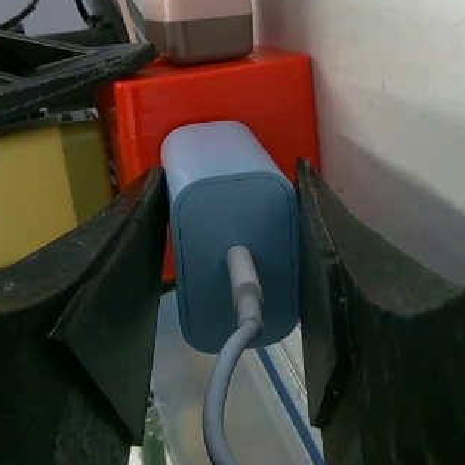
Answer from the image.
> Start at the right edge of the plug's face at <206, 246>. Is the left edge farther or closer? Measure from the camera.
Closer.
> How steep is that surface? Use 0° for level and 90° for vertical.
80 degrees.
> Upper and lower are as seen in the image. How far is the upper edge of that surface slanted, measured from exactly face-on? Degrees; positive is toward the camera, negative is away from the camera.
21
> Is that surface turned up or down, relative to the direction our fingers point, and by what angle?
42 degrees up.
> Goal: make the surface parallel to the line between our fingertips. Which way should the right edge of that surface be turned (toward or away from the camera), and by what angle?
Turn it 13 degrees toward the camera.
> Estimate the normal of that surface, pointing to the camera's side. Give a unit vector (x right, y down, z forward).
[0.18, 0.34, -0.93]
